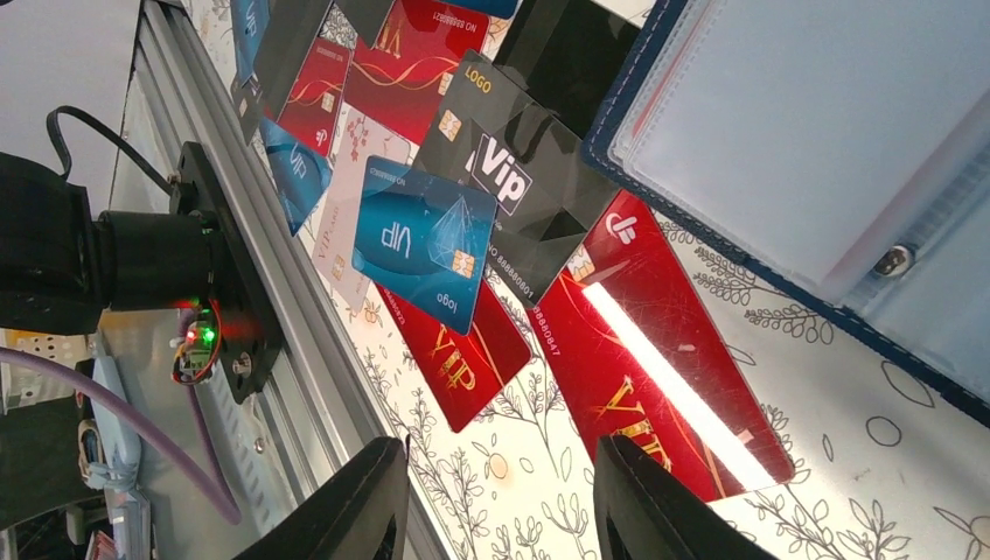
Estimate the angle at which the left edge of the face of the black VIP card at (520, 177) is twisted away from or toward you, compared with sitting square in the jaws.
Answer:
Away by 41°.
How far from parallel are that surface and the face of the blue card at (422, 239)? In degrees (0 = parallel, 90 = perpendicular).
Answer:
0°.
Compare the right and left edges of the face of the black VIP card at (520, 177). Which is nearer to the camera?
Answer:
Right.
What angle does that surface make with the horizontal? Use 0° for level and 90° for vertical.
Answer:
1°.
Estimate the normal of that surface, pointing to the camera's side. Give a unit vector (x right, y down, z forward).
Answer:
x=-0.68, y=0.03, z=-0.73
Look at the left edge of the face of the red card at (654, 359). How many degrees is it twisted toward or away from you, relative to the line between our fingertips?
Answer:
Away by 40°.
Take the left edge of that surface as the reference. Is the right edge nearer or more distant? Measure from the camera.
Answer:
Nearer.
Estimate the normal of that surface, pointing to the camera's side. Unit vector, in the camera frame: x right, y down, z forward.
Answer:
x=-0.68, y=0.02, z=-0.74
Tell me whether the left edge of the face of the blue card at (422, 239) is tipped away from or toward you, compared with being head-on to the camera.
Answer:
Away.
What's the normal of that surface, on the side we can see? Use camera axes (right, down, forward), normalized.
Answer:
x=-0.68, y=0.04, z=-0.73
